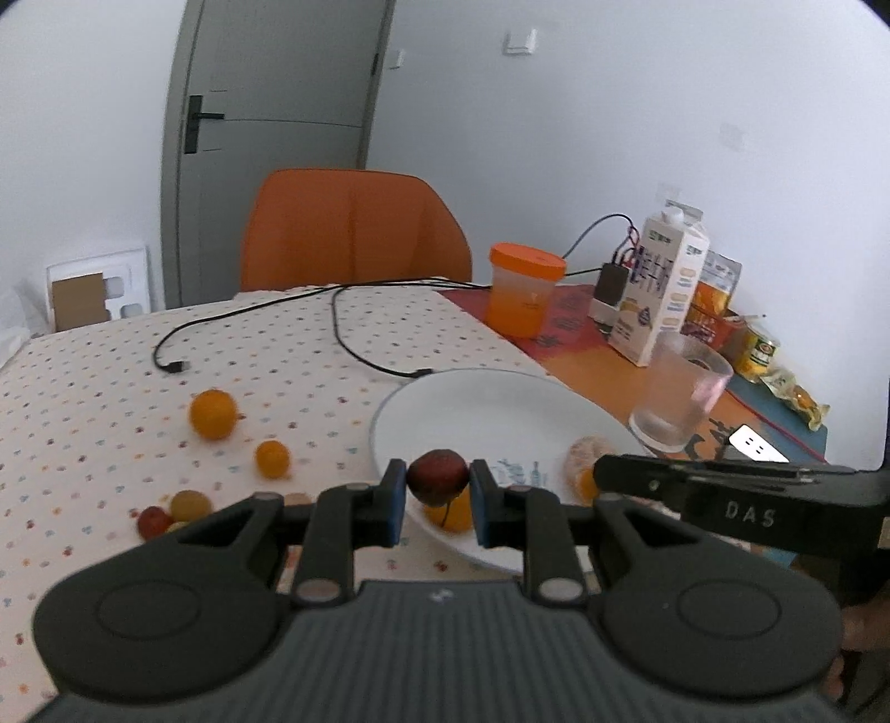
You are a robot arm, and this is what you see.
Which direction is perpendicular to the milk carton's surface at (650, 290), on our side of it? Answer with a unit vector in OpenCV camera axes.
[-0.91, 0.04, -0.40]
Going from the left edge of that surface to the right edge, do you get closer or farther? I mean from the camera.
Closer
